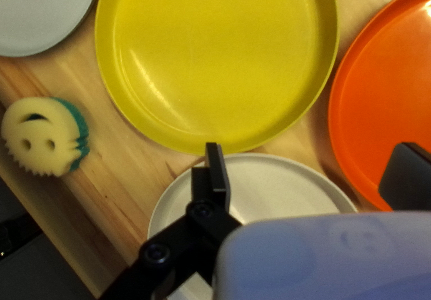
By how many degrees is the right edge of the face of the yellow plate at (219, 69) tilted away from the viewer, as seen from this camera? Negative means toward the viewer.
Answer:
-7
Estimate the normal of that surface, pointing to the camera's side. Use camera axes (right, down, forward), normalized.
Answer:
x=-0.13, y=0.18, z=-0.97
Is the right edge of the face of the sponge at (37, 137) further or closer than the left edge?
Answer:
Closer
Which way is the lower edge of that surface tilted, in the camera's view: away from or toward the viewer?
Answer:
Away from the viewer
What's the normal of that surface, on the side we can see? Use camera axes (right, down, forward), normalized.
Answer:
x=-0.13, y=0.19, z=-0.97
